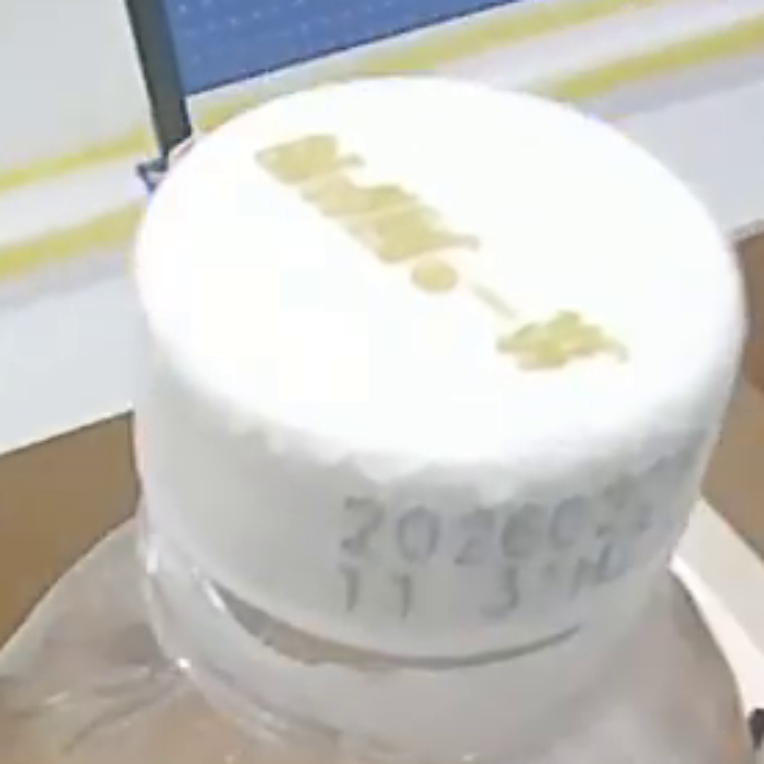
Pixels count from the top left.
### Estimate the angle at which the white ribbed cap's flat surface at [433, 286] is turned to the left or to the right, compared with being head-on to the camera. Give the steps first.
Normal (right, down, forward): [0.03, -0.71, -0.71]
Result: 5° right.

